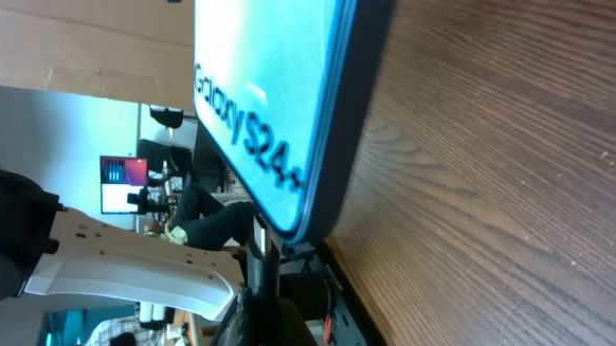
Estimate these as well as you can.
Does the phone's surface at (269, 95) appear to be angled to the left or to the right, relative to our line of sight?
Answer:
Left
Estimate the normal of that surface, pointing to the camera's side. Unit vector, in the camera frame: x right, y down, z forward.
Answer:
(-0.85, 0.05, -0.52)
